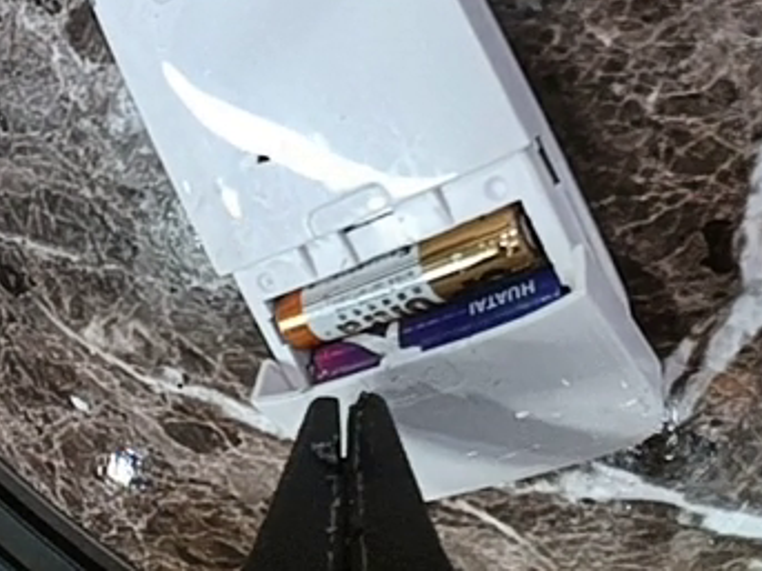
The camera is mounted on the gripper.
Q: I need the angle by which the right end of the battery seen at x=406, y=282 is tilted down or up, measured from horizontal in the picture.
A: Up by 22 deg.
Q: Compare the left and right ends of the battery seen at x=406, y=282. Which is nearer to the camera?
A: The right end.
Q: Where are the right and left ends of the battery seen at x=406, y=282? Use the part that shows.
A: x=532, y=229 and x=279, y=330
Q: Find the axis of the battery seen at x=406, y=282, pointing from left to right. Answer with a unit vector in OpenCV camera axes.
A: x=0.83, y=-0.33, z=-0.45
